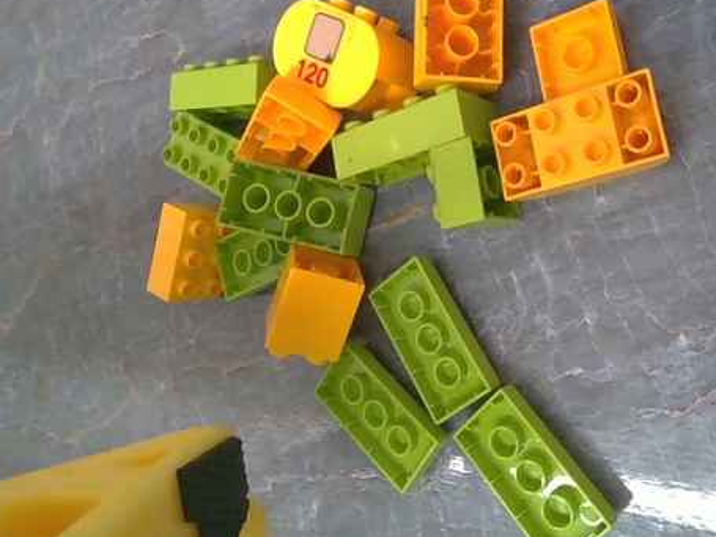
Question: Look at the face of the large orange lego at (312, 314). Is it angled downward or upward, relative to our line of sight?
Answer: Down

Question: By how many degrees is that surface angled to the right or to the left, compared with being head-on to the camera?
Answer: Right by 2 degrees

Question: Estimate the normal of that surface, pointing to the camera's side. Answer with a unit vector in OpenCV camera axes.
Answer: x=0.09, y=0.41, z=-0.91

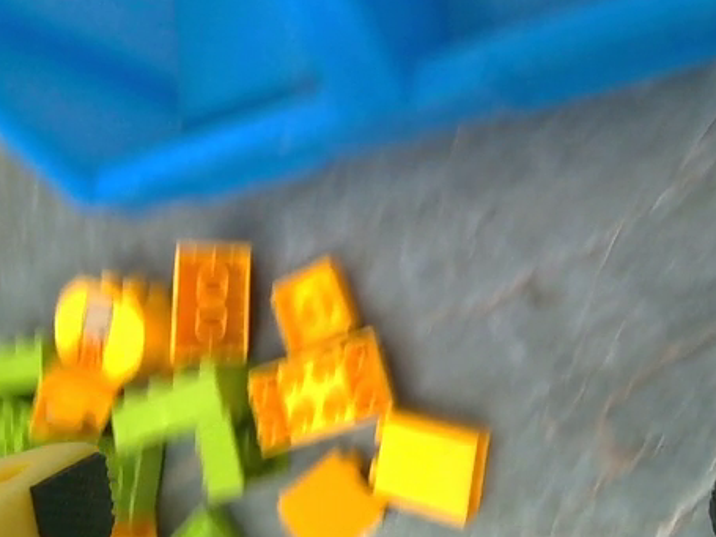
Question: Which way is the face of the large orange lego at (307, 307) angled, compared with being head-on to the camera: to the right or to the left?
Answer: Left

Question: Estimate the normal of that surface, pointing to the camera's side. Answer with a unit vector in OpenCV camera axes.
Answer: x=-0.47, y=0.01, z=-0.88

